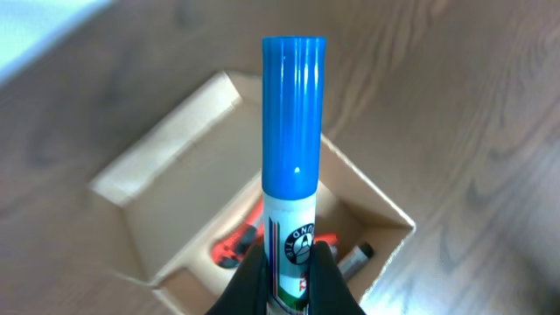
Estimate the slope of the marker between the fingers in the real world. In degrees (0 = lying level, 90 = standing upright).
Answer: 28 degrees
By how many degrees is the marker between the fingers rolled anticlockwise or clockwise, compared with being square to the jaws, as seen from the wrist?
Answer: 0 degrees
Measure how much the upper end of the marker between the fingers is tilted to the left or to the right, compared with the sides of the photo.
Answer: 1 degree to the right
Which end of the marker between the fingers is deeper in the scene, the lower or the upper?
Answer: The lower end
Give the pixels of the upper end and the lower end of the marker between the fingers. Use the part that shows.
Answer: (292, 37) and (285, 313)
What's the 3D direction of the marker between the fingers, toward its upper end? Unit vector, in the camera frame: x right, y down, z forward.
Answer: [0.02, -0.96, -0.27]
